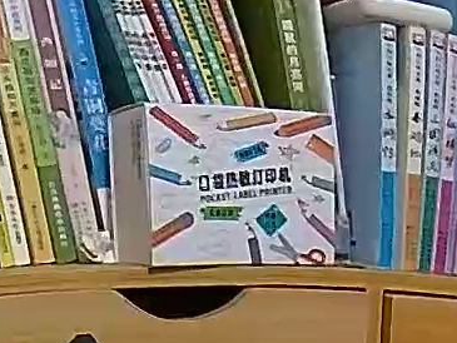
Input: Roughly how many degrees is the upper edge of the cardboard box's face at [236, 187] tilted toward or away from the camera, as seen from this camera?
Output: Away by 2 deg
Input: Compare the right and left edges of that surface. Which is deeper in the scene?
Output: Right
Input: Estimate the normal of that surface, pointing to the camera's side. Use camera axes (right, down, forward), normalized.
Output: x=0.45, y=-0.05, z=-0.89
